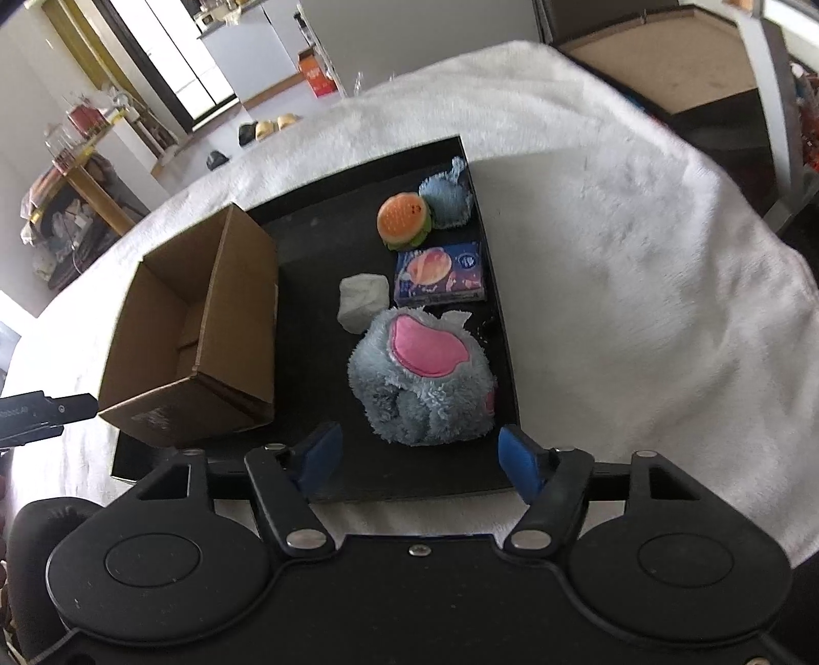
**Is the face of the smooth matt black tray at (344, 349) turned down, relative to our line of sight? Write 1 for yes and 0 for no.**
0

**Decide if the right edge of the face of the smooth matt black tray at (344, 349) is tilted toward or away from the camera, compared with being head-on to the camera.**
toward the camera

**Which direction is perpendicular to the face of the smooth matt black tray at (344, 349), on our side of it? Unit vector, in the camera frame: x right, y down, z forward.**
[-0.35, -0.48, -0.81]

